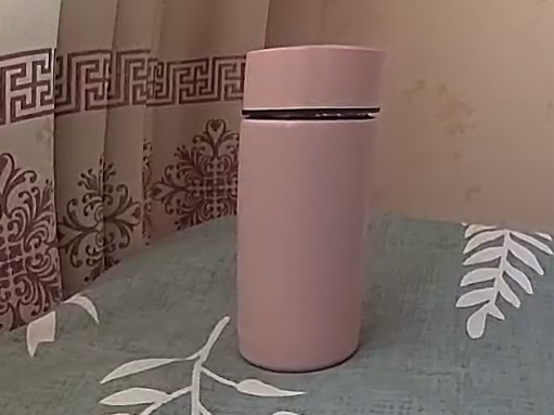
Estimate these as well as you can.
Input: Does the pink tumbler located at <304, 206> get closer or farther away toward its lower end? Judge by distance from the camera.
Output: farther away
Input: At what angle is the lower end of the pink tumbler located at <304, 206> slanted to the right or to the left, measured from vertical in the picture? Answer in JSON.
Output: {"direction": "left", "degrees": 3}
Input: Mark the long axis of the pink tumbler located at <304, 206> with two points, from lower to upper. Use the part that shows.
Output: <300, 371> and <318, 45>
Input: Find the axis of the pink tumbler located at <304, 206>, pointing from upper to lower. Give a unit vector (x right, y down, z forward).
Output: x=0.00, y=0.97, z=0.22
